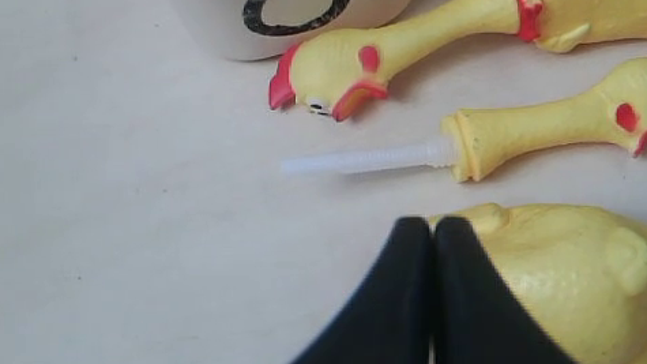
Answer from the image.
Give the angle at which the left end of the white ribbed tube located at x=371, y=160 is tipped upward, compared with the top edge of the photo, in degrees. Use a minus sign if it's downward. -6
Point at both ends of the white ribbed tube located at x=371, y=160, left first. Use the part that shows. x=281, y=168 and x=458, y=151
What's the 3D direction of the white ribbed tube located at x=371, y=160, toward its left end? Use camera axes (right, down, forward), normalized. (-0.99, 0.09, 0.13)
